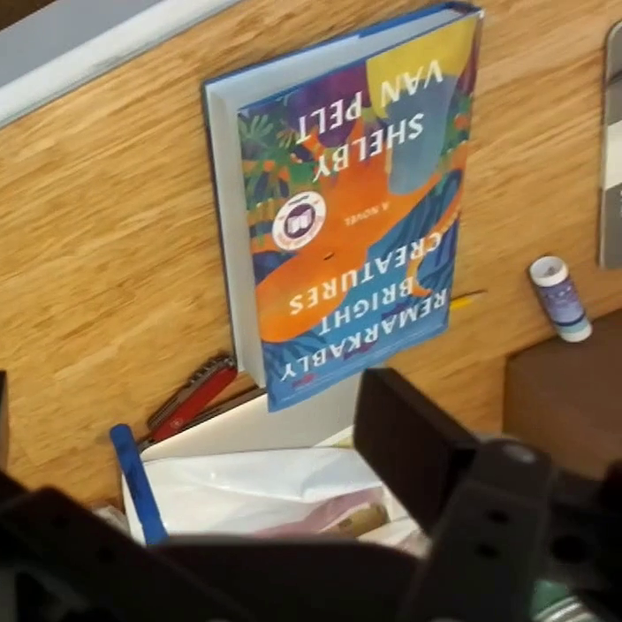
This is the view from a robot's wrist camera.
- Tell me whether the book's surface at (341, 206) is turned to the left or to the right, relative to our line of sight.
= Right.
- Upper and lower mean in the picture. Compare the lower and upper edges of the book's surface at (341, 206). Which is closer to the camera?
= Upper.
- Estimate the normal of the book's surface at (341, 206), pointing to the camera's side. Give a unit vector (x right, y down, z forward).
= [0.52, 0.53, -0.67]
